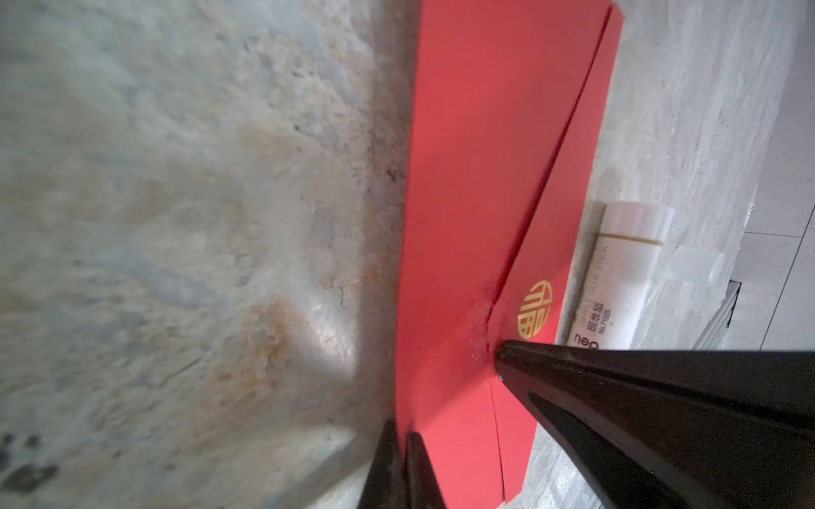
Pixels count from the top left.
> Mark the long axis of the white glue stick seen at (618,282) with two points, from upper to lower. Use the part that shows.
(646,202) and (592,356)
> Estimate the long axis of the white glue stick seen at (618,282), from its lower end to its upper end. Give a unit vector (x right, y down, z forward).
x=0.21, y=-0.97, z=-0.14
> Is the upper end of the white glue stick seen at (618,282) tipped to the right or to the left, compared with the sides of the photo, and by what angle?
19° to the right
